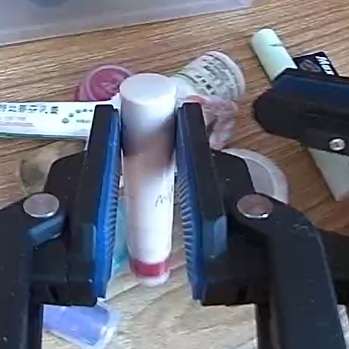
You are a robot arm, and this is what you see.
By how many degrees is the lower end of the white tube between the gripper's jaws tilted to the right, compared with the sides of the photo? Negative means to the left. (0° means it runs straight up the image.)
0
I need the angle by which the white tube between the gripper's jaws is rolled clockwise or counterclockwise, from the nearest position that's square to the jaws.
Counterclockwise by 1°
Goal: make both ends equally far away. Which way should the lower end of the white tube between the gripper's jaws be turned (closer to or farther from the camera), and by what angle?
Turn it closer to the camera by 45°
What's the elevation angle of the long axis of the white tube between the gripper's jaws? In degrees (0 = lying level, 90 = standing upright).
67°
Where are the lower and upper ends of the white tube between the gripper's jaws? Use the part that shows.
150,284 and 149,73
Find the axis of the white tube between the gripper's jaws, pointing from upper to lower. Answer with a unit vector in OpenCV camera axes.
x=-0.02, y=0.75, z=0.66
